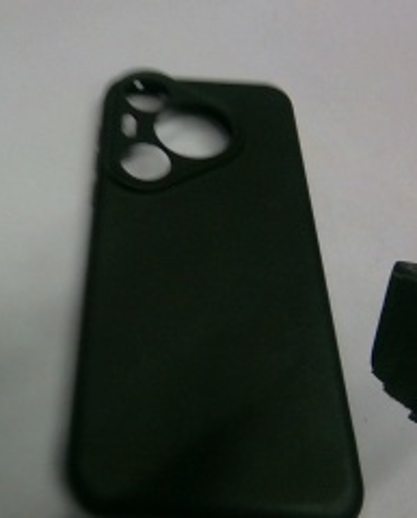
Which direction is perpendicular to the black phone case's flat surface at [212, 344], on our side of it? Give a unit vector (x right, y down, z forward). x=0.19, y=-0.49, z=-0.85
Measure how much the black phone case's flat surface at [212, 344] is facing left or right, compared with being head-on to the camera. Right by 12 degrees
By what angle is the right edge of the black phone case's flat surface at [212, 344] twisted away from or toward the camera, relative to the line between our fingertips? Toward the camera by 1 degree
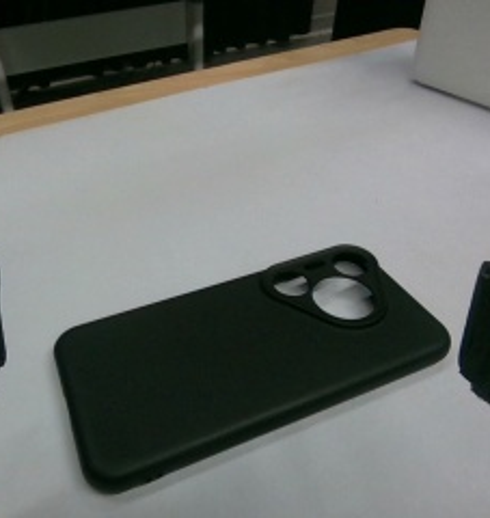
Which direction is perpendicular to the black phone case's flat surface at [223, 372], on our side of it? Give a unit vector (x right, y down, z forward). x=0.06, y=-0.75, z=-0.66
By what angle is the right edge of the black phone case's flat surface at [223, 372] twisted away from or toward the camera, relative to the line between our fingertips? Toward the camera by 1 degree
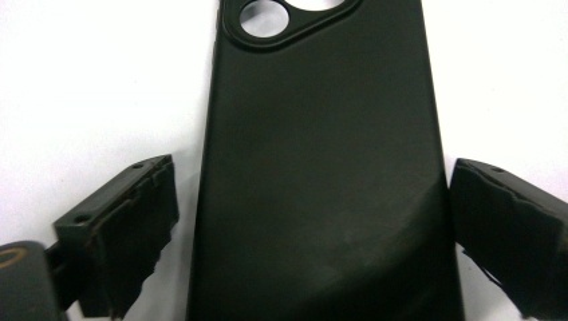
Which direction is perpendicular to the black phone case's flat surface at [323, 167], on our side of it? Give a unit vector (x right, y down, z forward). x=-0.04, y=-0.25, z=-0.97
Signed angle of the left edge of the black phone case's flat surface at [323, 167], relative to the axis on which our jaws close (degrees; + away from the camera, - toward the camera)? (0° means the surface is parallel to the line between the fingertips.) 2
